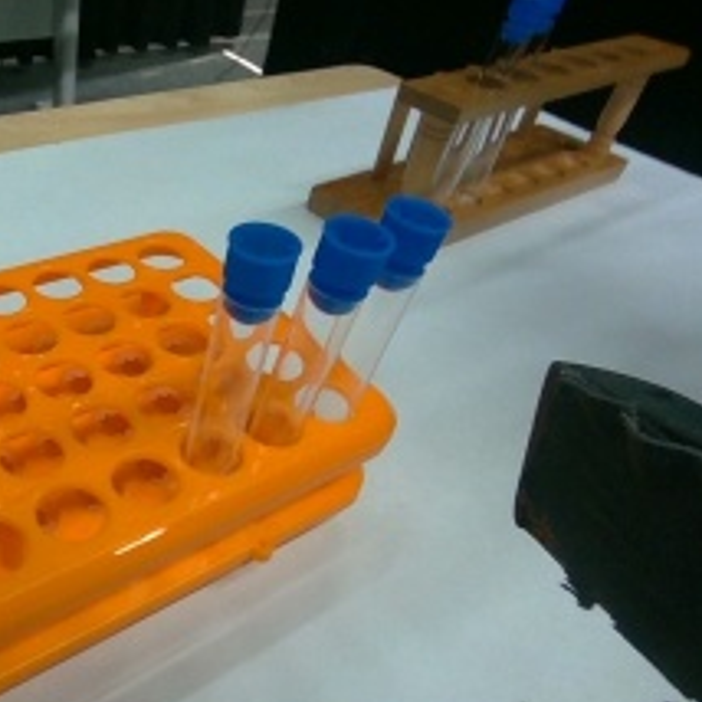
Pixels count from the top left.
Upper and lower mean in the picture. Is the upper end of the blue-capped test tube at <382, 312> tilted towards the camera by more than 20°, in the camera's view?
yes
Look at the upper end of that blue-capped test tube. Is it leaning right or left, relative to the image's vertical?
right
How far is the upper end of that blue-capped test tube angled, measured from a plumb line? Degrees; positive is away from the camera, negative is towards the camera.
-2
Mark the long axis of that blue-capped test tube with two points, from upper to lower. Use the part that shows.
<434, 201> and <332, 416>
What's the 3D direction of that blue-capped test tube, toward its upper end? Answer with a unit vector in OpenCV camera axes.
[0.31, -0.73, -0.61]
